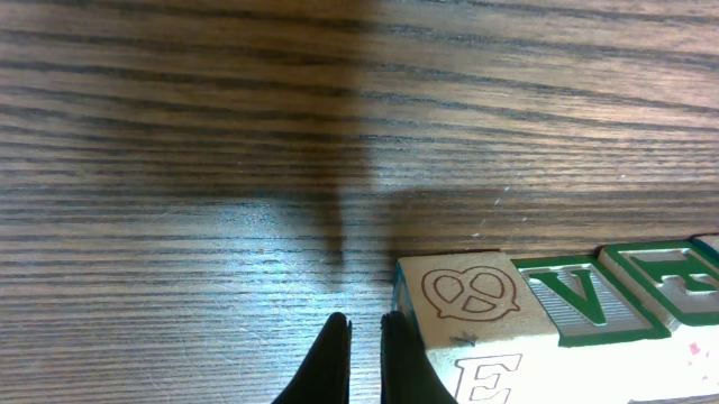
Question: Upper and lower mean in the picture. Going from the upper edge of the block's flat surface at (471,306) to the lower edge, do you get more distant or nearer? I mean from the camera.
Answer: Nearer

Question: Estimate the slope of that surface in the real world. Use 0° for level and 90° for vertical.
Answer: 87 degrees

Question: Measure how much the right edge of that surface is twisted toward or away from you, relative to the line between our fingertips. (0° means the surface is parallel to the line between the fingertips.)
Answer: 0 degrees

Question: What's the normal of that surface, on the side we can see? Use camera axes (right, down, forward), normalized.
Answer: (0.01, -0.82, -0.57)

